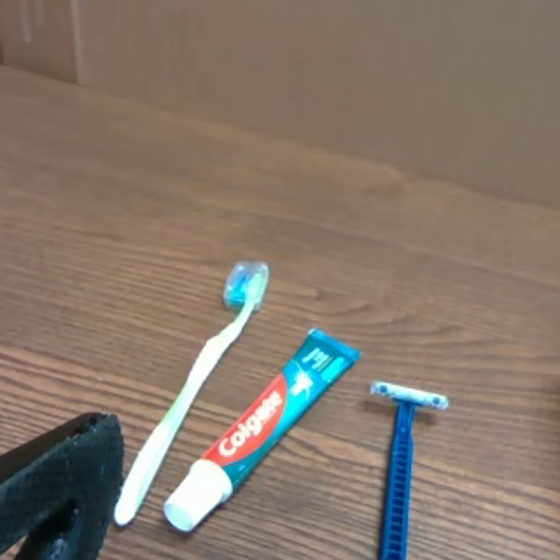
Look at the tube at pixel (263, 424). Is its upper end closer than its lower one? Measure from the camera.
Nope.
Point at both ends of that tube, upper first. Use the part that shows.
(342, 338) and (172, 524)
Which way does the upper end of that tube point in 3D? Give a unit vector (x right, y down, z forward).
(0.52, -0.39, 0.76)
